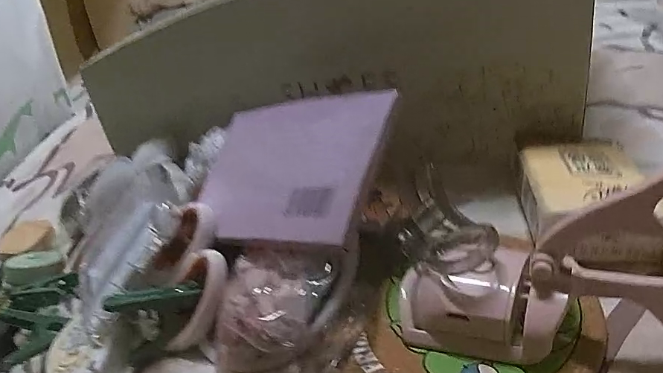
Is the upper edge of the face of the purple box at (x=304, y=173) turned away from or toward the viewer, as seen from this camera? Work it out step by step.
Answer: Normal (right, down, forward): (-0.54, -0.46, -0.70)
Result: Away.
